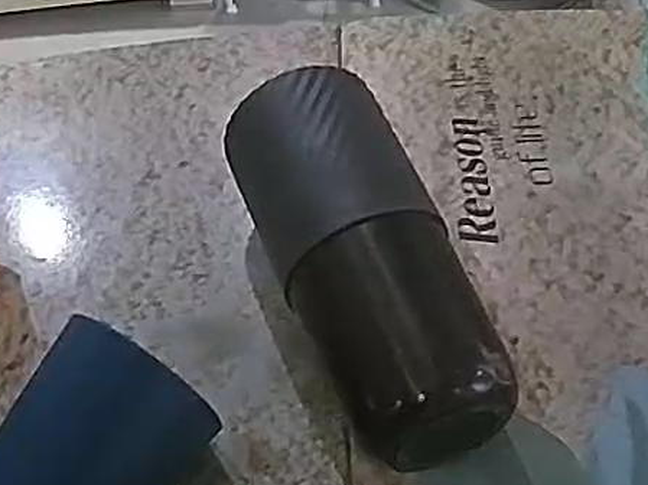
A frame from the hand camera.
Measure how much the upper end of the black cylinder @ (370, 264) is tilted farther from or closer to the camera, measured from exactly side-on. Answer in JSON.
{"direction": "farther", "degrees": 29}

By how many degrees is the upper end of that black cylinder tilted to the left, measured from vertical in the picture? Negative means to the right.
26

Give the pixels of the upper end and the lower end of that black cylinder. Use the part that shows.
(278, 76) and (463, 453)

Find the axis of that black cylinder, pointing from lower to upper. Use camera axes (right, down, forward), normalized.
x=-0.37, y=-0.79, z=0.50

